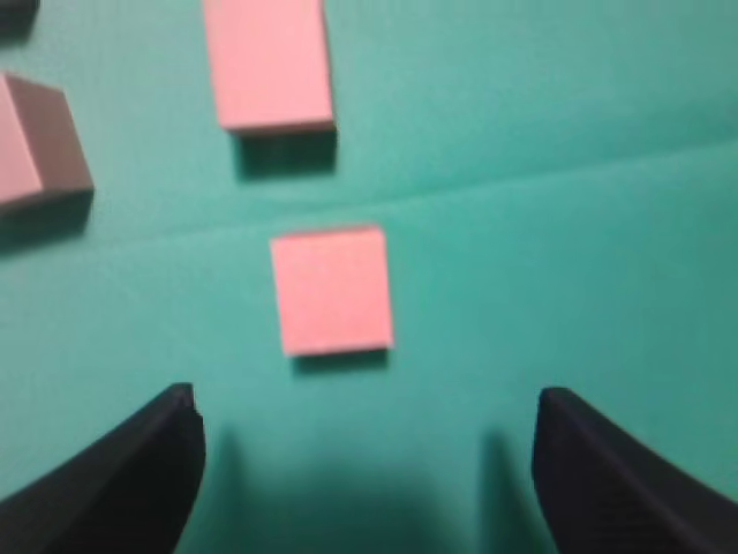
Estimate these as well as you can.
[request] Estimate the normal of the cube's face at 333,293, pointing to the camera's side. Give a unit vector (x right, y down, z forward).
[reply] [0.03, 0.17, -0.98]
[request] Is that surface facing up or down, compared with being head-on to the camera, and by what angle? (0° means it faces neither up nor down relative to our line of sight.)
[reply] down by 12 degrees
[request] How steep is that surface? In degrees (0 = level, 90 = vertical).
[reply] 2 degrees
